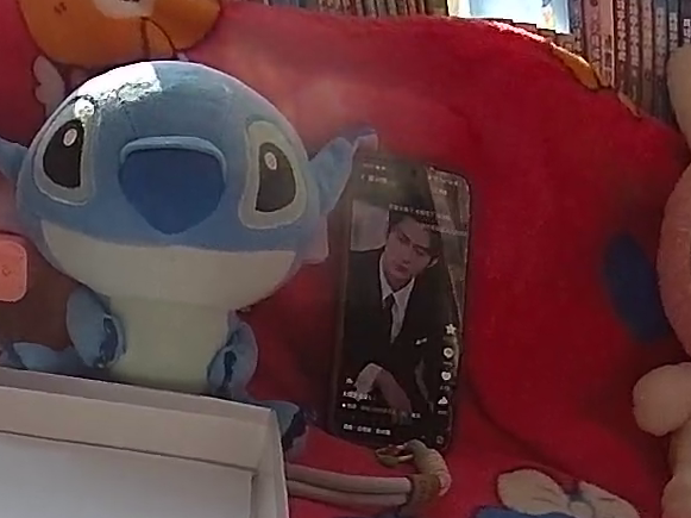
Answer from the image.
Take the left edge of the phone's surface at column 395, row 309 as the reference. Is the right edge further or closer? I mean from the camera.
Further
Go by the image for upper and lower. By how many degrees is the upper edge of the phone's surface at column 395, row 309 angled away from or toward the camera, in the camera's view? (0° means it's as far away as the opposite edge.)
5 deg away
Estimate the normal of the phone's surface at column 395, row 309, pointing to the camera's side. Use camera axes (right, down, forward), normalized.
(0.24, -0.14, -0.96)
